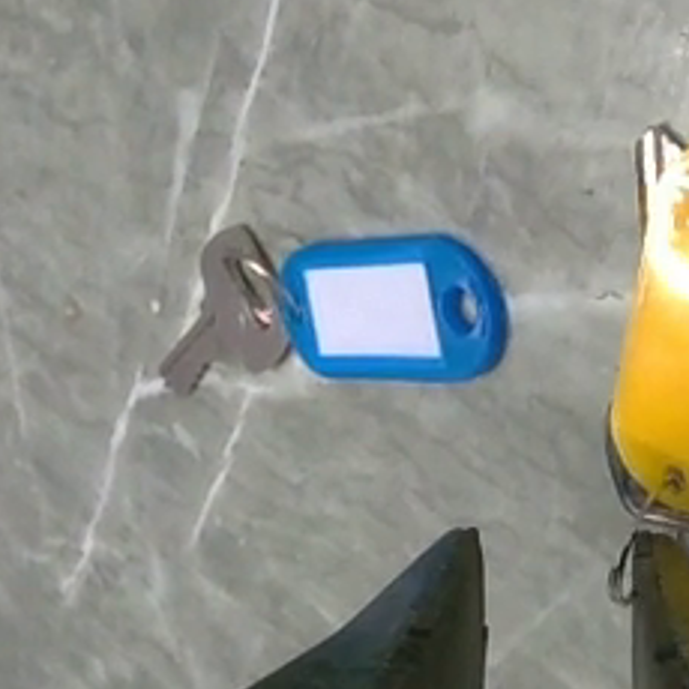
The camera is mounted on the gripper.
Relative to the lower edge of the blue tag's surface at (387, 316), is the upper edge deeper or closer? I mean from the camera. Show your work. Normal (right, down, forward): (-0.75, 0.29, -0.60)
Result: closer
